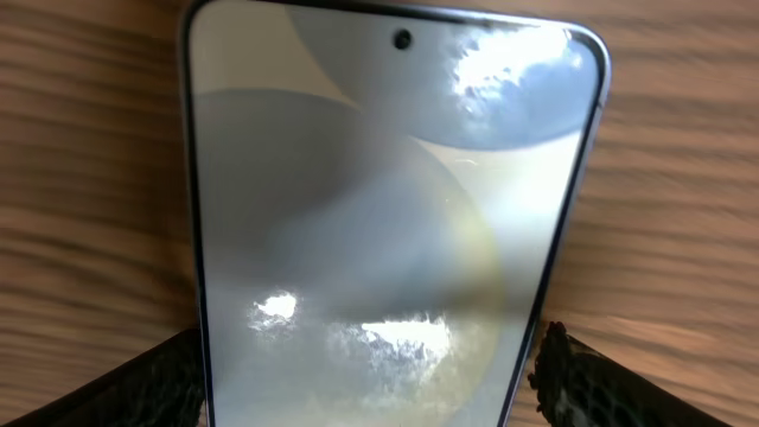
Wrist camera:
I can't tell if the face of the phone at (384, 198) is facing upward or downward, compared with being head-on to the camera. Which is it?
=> Down.
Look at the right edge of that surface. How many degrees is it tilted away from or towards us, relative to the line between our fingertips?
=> Away by 3 deg.
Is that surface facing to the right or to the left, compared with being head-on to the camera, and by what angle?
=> Right by 4 deg.
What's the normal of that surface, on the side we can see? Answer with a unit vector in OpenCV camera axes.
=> [0.05, 0.35, -0.93]
